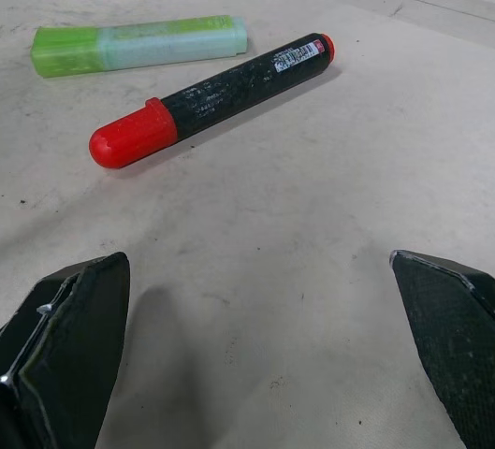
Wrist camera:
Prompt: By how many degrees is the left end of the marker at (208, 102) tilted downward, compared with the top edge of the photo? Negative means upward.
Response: 25

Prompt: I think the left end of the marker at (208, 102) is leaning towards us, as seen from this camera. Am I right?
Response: yep

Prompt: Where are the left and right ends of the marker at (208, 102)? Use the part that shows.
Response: (92, 157) and (332, 44)

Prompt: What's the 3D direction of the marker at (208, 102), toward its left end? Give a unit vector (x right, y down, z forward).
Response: [-0.77, 0.50, -0.41]

